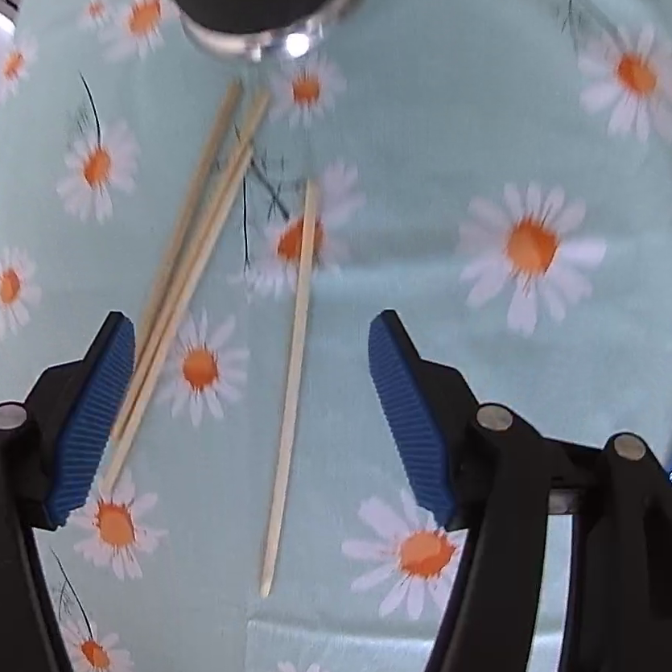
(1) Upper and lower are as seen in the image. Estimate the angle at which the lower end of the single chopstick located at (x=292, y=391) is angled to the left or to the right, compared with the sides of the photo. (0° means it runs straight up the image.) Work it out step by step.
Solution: Ends: lower (x=263, y=597); upper (x=312, y=180)
Result: 7° left
